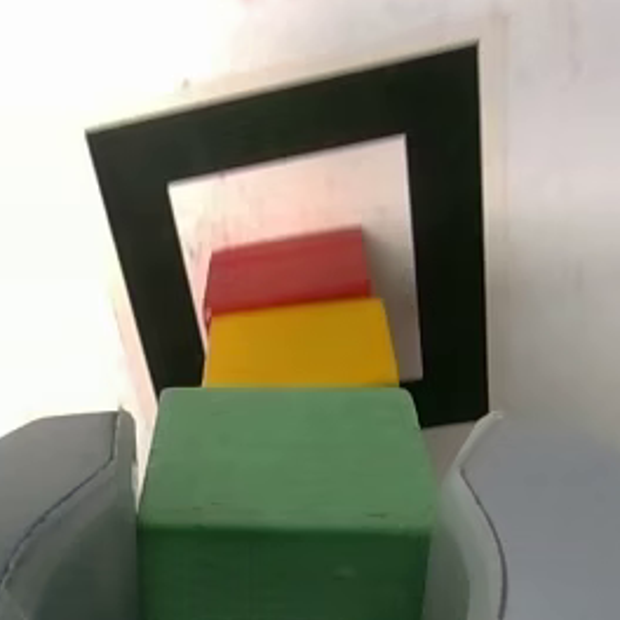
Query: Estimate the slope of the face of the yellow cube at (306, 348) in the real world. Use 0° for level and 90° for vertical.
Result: 90°
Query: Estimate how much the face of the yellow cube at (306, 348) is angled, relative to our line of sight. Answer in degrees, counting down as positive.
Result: -62
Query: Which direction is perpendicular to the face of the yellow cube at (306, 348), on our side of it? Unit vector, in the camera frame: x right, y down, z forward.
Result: (-0.09, -0.90, -0.43)
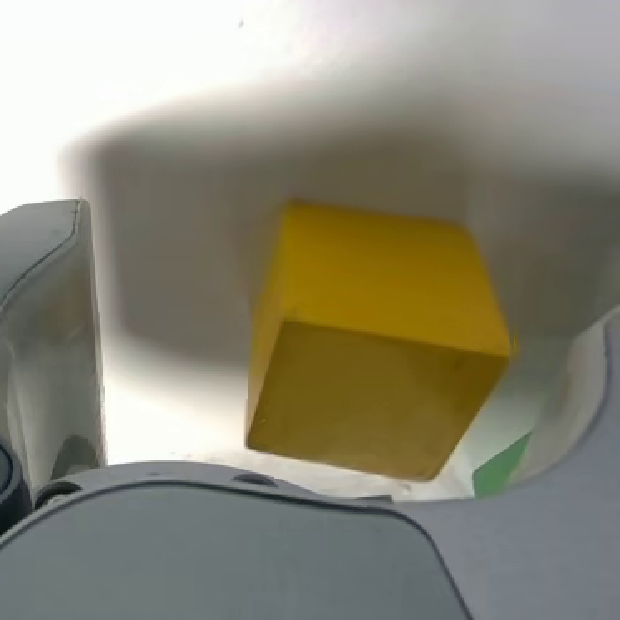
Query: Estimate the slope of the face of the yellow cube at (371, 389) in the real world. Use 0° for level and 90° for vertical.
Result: 5°
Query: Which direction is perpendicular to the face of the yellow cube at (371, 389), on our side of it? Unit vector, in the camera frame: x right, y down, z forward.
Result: (0.05, 0.61, -0.79)
